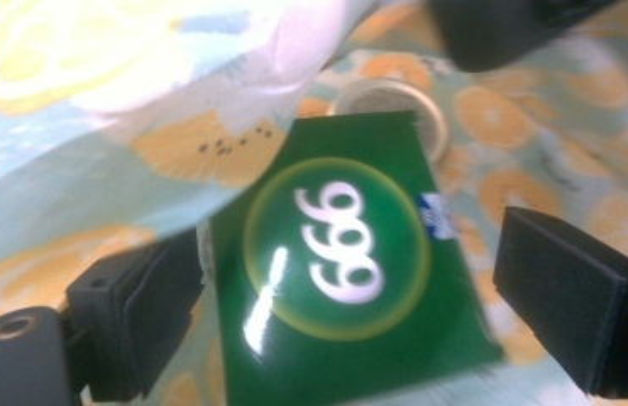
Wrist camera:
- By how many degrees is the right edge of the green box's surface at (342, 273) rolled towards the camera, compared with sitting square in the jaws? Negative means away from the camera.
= -1
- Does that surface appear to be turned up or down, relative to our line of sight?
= up
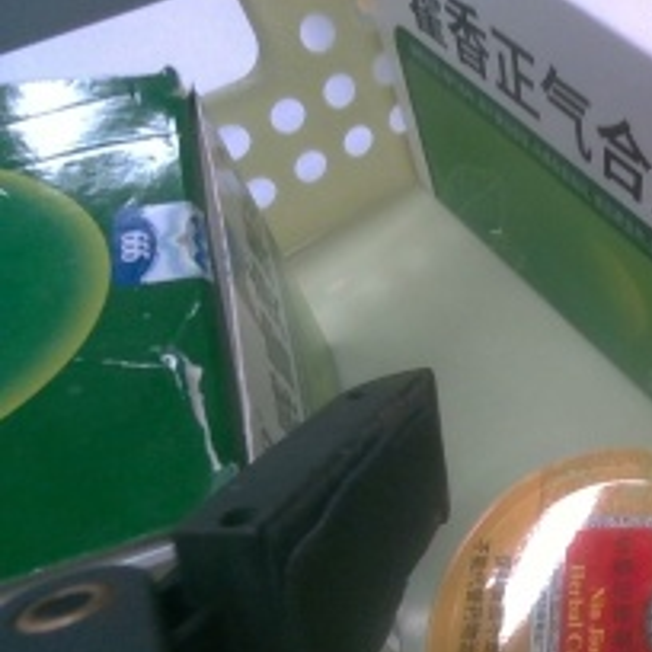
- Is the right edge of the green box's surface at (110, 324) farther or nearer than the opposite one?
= nearer
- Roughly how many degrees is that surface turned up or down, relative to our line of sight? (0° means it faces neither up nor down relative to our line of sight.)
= 41° up
